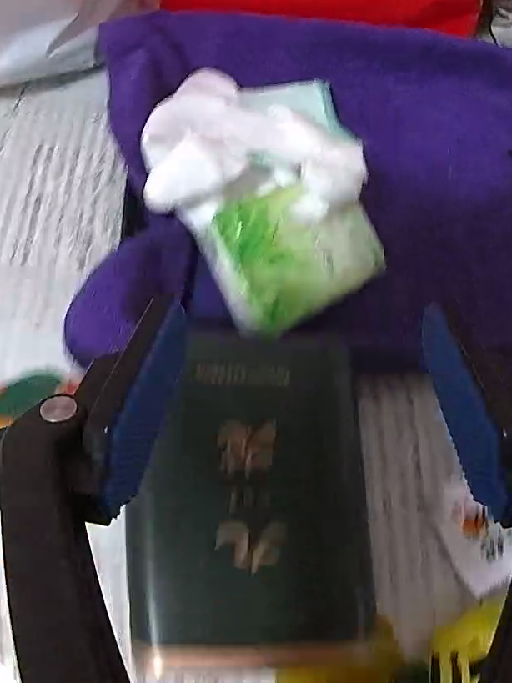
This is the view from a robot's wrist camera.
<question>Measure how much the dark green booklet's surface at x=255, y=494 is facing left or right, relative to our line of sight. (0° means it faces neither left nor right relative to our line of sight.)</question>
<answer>Right by 5°</answer>
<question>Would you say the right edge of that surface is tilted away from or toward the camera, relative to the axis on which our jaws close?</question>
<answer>Away from the camera</answer>
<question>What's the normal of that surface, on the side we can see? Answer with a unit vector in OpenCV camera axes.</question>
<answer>x=0.09, y=-0.29, z=-0.95</answer>
